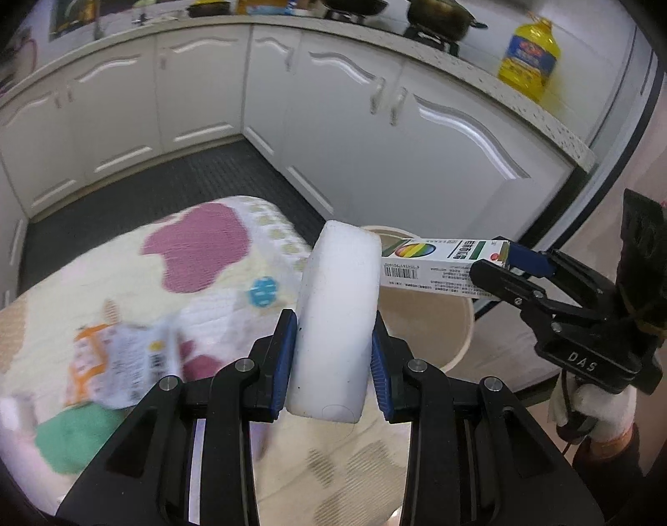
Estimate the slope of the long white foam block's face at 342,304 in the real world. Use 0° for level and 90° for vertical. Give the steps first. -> Normal (right, down, forward): x=0.26, y=-0.42, z=-0.87
Up: x=0.22, y=-0.59, z=-0.78
Result: 12°
